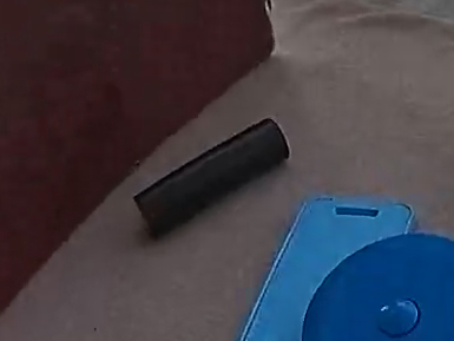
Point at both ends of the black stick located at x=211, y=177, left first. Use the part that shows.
x=140, y=222 and x=285, y=135

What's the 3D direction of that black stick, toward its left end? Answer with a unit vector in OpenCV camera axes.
[-0.86, 0.49, -0.17]

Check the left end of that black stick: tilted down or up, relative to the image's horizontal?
down

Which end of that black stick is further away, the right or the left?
right

